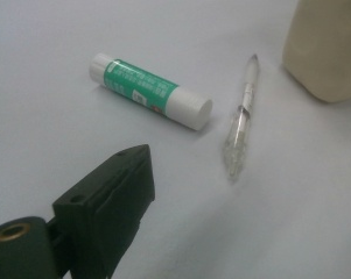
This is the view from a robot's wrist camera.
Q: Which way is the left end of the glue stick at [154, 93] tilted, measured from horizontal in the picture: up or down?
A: up
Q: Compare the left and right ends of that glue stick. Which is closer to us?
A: right
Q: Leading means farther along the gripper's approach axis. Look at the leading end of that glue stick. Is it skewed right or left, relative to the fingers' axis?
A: left
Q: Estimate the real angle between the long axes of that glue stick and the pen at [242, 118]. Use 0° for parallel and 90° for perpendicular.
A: 74°
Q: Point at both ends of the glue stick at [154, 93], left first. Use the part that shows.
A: [91, 63] and [208, 118]
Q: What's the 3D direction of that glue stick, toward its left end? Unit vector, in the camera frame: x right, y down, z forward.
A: (-0.83, -0.43, 0.37)
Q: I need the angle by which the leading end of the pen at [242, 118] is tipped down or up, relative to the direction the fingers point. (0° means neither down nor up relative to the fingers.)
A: 33° up
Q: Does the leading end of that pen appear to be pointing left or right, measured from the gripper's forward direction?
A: right
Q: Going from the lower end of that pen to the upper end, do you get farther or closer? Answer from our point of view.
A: farther
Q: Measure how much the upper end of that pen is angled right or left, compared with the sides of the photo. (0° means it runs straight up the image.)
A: 13° right
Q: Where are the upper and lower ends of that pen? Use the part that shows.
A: [256, 55] and [229, 178]
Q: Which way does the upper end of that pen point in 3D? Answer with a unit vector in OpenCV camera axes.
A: (0.31, -0.76, 0.57)
